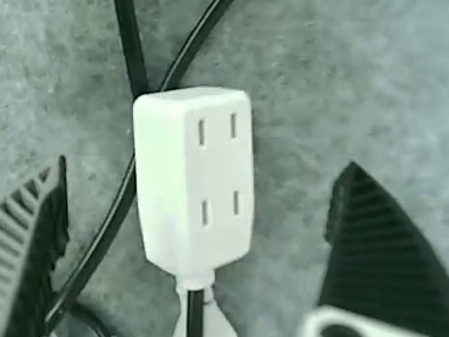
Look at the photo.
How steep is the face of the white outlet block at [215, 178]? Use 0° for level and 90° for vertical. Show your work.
Normal (right, down, forward): x=0.59, y=0.24, z=-0.77
Up: x=0.30, y=0.28, z=-0.91
Result: 19°

